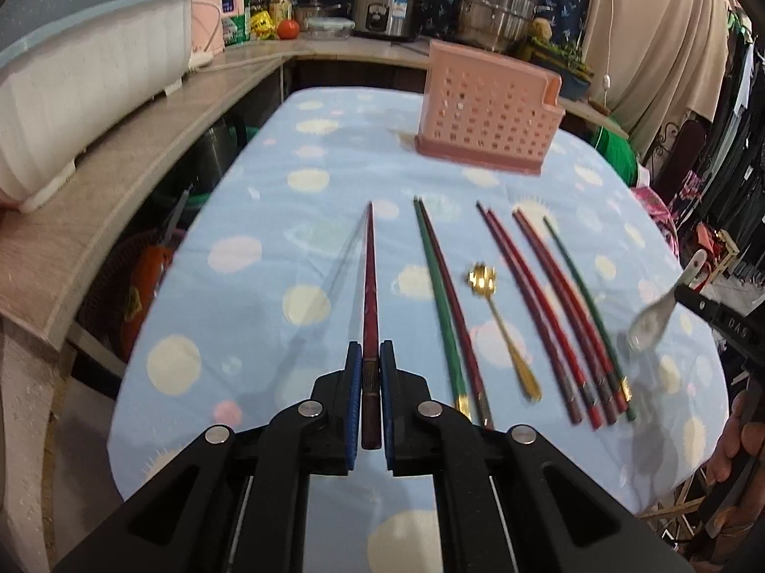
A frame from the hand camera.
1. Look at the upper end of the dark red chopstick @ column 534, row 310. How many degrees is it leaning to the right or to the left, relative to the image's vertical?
24 degrees left
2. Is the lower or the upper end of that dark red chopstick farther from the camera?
Upper
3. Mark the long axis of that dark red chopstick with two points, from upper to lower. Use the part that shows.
column 477, row 202 and column 577, row 424
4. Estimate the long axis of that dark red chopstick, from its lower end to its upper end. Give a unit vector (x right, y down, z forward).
(-0.16, -0.80, 0.58)
